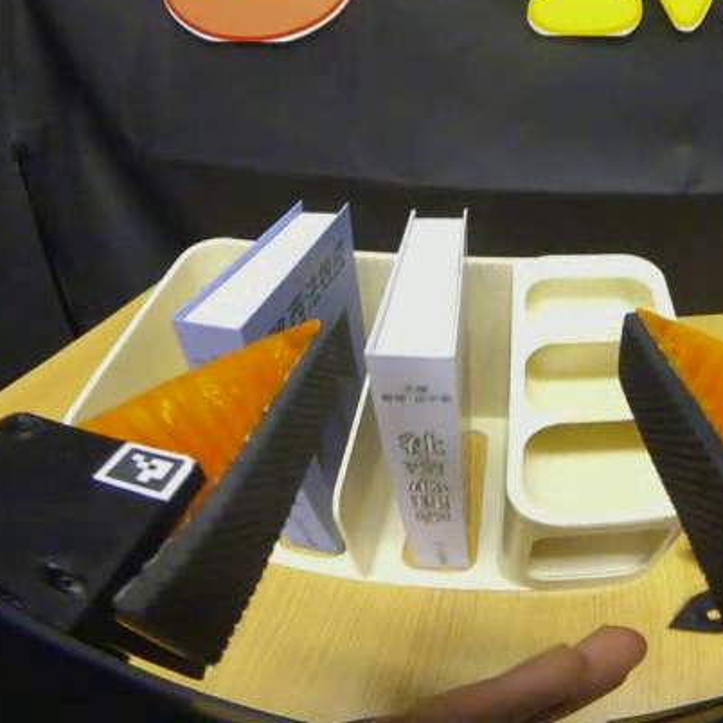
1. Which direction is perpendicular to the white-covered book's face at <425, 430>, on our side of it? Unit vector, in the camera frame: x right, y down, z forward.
(-0.19, 0.60, -0.78)
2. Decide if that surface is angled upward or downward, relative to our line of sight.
Down.
